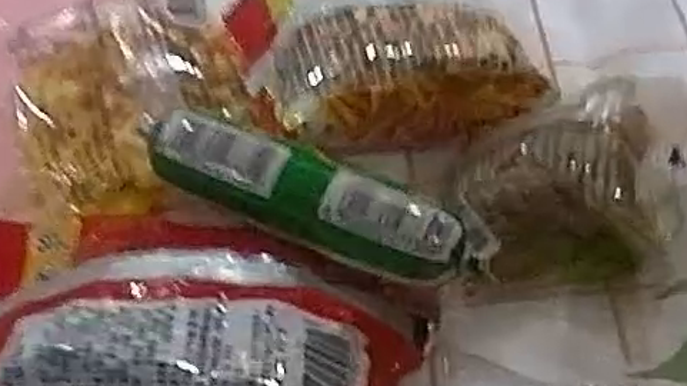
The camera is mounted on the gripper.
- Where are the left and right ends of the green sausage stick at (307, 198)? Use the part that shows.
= (145, 129) and (470, 269)
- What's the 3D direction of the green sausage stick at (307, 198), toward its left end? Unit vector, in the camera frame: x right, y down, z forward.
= [-0.88, -0.38, 0.27]
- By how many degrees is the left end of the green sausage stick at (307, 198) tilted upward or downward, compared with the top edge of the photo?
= Up by 23 degrees
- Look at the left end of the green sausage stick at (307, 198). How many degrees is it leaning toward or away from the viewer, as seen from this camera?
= Away by 18 degrees
